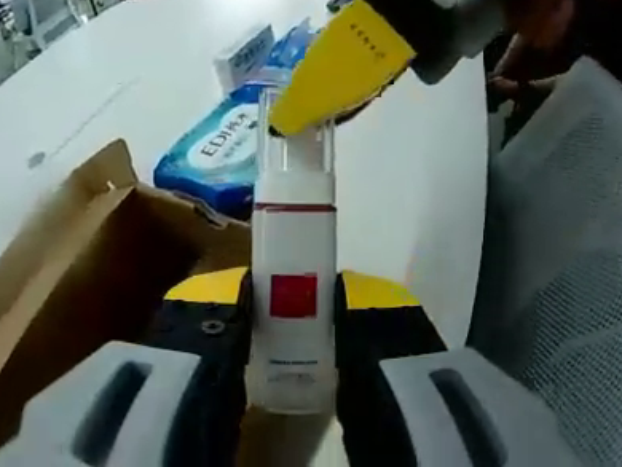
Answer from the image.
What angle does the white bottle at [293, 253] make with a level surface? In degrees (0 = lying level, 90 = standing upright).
26°
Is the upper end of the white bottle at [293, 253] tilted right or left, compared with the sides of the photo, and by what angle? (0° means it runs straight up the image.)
2° right
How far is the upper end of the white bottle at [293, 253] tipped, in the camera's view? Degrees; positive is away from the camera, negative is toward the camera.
1
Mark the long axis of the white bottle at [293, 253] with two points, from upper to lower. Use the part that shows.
[300, 90] and [287, 413]
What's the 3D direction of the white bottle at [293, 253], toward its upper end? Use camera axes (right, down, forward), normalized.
x=0.03, y=-1.00, z=0.08
